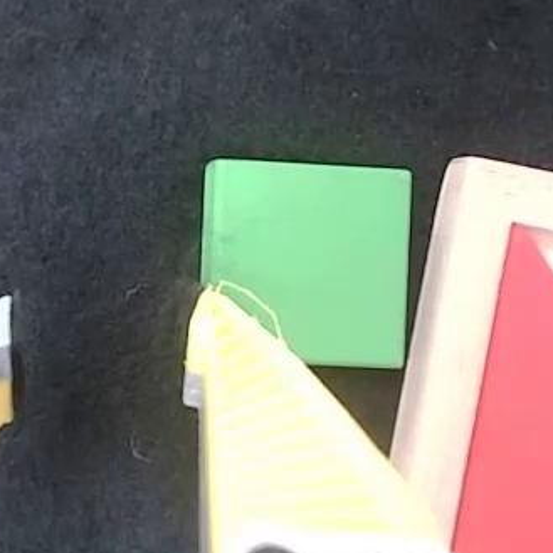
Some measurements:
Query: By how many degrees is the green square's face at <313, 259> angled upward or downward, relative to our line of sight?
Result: 1 degree down.
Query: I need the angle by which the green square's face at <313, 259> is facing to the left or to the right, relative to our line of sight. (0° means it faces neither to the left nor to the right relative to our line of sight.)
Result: 18 degrees right.
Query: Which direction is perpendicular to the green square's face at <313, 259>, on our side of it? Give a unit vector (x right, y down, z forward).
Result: (0.27, 0.05, -0.96)
